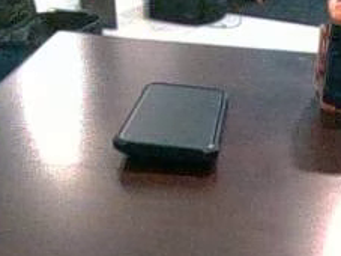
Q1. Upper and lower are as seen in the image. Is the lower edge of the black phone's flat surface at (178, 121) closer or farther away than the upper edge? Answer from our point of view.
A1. closer

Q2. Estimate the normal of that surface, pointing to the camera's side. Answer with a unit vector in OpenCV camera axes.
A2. x=0.01, y=-0.94, z=-0.34

